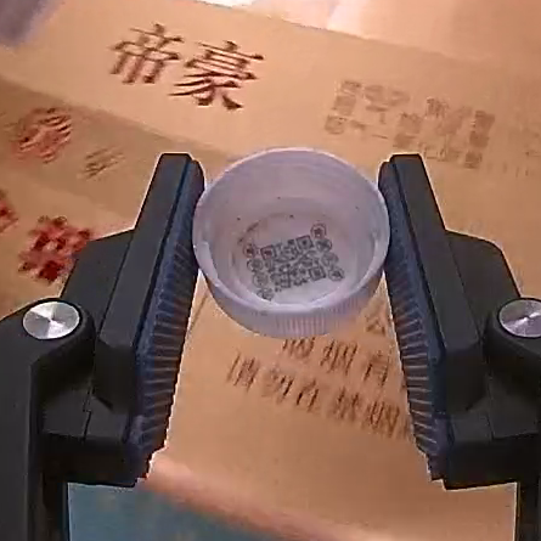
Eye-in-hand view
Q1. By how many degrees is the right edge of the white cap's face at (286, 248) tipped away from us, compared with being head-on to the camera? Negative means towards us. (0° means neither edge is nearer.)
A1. -6

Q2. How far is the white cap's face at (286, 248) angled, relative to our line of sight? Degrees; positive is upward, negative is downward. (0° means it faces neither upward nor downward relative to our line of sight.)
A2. 6

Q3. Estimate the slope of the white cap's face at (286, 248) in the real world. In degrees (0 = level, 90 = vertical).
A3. 18 degrees

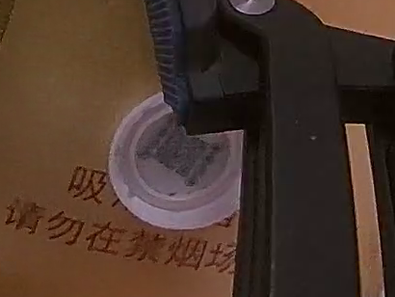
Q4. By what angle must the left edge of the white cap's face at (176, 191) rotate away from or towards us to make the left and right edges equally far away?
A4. turn it 2 degrees away from us

